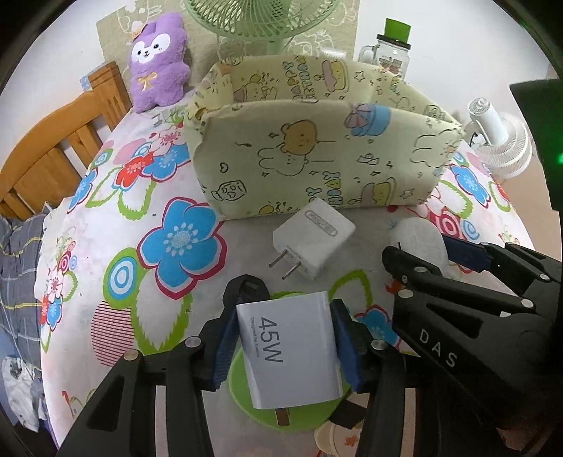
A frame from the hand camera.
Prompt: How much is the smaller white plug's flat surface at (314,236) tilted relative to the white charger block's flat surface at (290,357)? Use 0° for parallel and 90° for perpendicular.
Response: 8 degrees

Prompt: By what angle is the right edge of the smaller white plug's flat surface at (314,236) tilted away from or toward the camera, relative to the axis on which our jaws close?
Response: 1 degree toward

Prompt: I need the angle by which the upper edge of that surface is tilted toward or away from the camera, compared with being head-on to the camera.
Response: 30 degrees away

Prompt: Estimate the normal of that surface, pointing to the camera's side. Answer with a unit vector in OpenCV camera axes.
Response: x=-0.01, y=-0.52, z=-0.85

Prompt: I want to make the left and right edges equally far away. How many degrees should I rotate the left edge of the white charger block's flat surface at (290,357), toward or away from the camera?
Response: turn it 5 degrees toward the camera

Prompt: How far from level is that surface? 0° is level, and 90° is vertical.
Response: 9 degrees

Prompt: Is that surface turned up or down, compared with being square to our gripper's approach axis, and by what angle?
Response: 37 degrees up

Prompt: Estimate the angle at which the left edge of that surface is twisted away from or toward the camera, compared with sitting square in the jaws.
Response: 7 degrees away

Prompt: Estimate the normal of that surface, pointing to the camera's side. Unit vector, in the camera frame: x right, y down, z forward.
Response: x=-0.12, y=-0.44, z=-0.89

